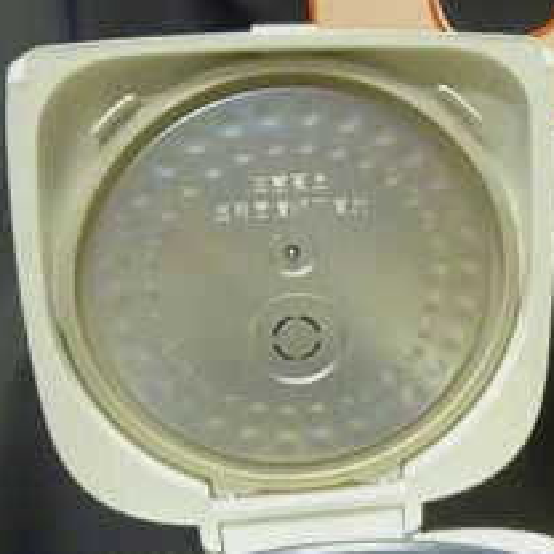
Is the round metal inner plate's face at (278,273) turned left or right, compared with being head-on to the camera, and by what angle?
6 degrees right

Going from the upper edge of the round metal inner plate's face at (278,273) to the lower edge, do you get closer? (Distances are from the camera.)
no

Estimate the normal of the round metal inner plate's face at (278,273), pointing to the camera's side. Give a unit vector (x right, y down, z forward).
[0.11, 0.22, -0.97]

